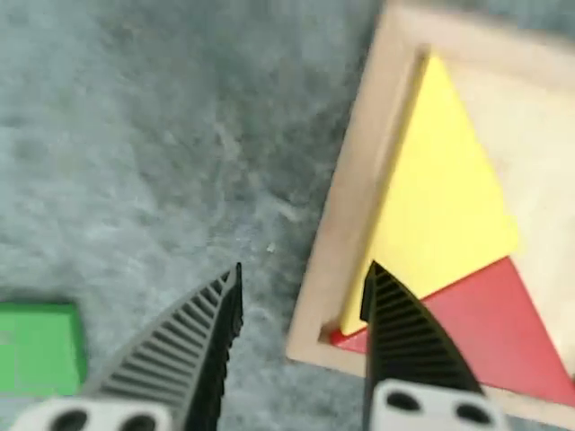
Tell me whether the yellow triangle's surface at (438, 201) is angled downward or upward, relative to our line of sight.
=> down
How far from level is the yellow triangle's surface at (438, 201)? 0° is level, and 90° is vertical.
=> 3 degrees
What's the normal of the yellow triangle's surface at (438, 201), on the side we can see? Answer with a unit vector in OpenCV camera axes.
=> [0.01, 0.43, -0.90]
